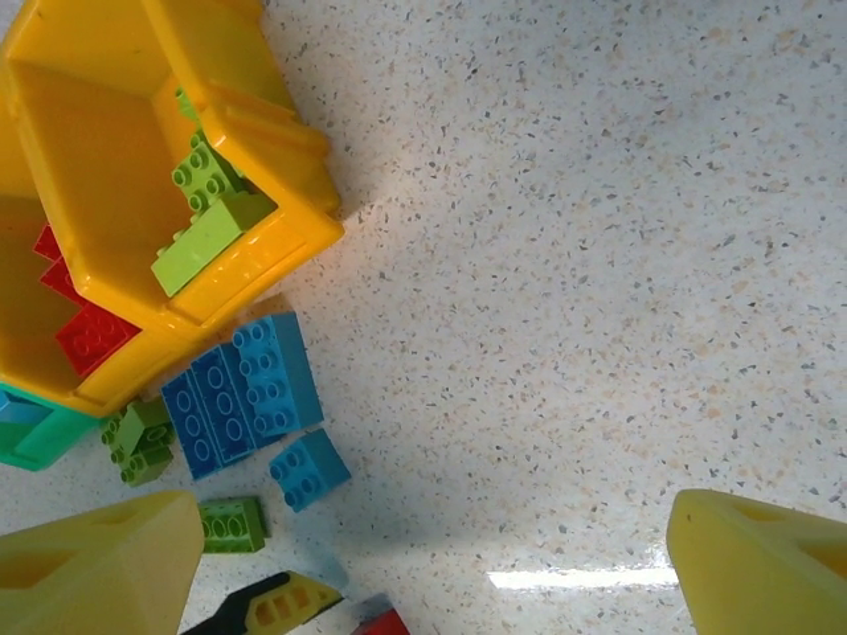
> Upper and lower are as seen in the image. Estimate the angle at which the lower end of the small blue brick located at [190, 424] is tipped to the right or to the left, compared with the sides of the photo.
To the right by 21°
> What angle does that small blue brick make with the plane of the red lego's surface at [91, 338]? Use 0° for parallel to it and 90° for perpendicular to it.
8°
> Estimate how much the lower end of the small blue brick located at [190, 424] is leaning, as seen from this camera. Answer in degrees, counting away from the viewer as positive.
-5
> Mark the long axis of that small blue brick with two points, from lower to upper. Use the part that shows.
[209, 474] and [172, 375]
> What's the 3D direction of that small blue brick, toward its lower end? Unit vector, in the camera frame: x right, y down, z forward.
(0.39, 0.91, -0.10)
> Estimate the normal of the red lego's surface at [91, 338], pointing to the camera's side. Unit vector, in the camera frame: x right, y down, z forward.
(-0.42, 0.23, -0.88)
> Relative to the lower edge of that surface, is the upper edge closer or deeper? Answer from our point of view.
Closer
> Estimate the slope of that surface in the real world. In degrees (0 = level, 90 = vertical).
10°
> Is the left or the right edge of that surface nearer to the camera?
The right edge
